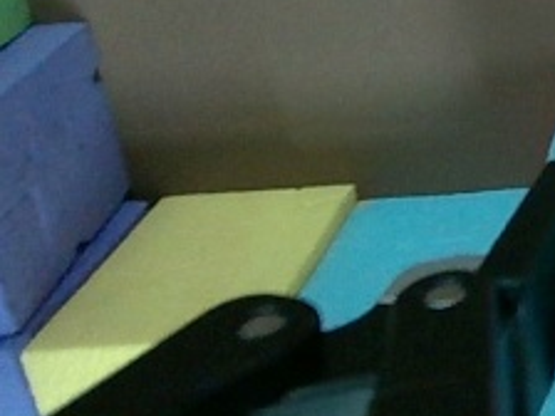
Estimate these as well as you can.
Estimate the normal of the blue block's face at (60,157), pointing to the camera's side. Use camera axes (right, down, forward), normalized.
x=0.94, y=-0.04, z=-0.35

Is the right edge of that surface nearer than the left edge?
no

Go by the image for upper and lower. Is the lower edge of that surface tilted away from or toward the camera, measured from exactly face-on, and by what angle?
toward the camera by 3 degrees

